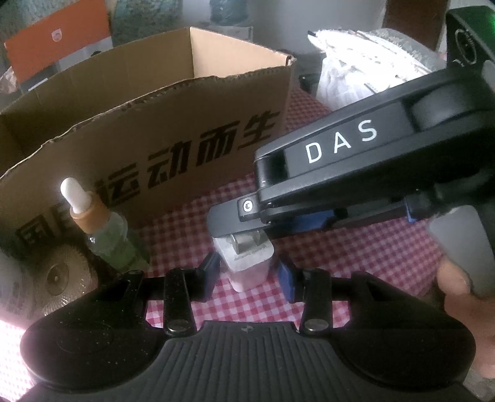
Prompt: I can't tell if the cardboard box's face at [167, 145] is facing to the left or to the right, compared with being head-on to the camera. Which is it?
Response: To the right.

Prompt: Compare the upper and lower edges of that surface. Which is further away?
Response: The lower edge.

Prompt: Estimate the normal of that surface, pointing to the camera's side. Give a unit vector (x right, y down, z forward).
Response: x=0.55, y=0.70, z=-0.46

